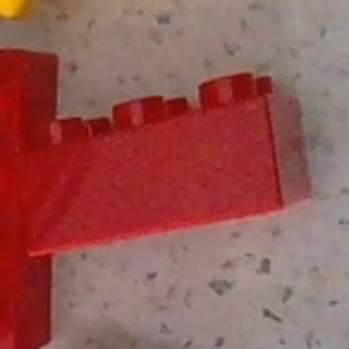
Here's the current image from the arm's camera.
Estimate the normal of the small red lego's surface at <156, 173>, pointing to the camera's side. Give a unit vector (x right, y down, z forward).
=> [-0.31, -0.04, -0.95]
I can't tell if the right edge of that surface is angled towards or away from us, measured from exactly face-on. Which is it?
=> Towards
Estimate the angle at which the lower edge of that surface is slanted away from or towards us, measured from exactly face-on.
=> Towards by 3 degrees
